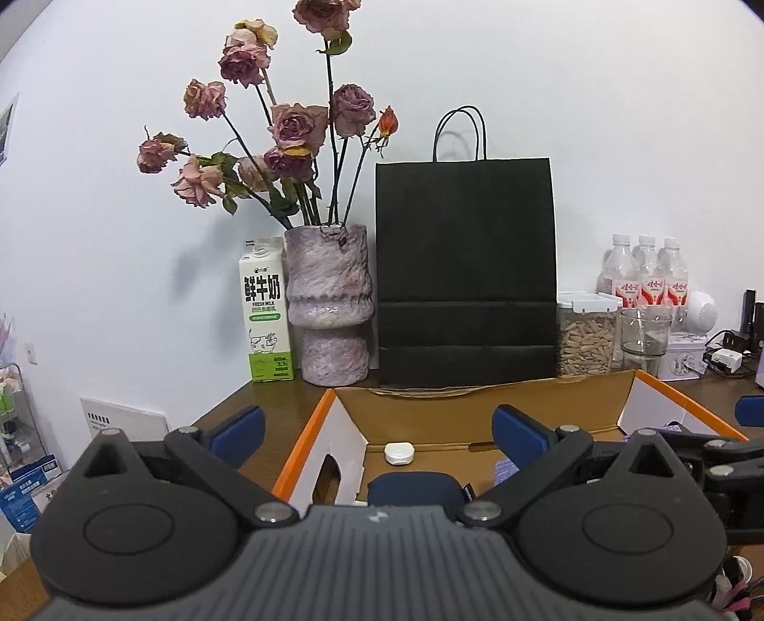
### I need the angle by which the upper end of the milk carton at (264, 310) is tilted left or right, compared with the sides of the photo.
6 degrees left

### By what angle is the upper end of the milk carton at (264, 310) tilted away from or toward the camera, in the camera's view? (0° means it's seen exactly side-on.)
6 degrees toward the camera

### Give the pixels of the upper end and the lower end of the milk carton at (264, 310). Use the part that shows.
(258, 238) and (273, 381)

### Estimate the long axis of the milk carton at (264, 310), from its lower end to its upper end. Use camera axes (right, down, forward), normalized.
x=-0.06, y=-0.99, z=-0.13

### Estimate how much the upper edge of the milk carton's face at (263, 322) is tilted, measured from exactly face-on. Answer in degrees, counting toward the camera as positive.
10

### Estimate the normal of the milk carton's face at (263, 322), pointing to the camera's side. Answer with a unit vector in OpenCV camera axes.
x=0.08, y=0.14, z=-0.99

